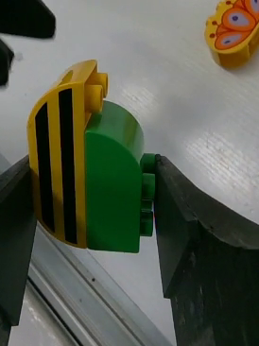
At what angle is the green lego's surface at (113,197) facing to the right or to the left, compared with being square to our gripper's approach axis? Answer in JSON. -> {"direction": "left", "degrees": 6}
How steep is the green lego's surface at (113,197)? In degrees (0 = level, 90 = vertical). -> 39 deg
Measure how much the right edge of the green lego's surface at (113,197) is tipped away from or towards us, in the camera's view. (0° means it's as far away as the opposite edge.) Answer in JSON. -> {"direction": "towards", "degrees": 7}
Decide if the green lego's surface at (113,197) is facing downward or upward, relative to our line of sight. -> down
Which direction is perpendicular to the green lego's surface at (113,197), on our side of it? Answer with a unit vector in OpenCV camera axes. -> x=-0.06, y=0.48, z=-0.88
